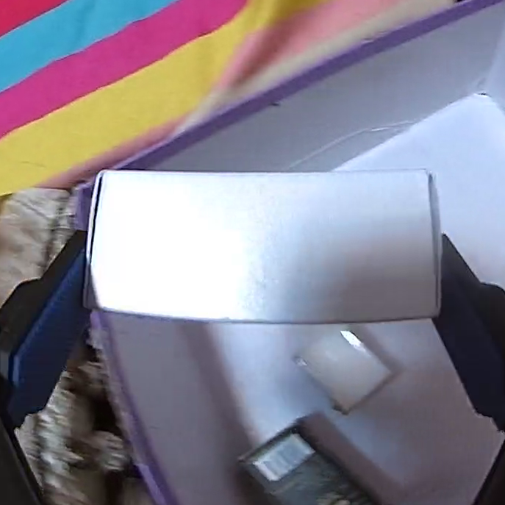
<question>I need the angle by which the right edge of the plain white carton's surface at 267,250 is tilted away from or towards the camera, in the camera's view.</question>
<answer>4 degrees towards the camera.</answer>
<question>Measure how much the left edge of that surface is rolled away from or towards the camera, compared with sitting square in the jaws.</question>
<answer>5 degrees away from the camera.</answer>
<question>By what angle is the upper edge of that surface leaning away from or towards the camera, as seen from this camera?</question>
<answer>9 degrees away from the camera.</answer>
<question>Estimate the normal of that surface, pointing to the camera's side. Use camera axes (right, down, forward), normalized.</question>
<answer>(-0.11, -0.16, -0.98)</answer>
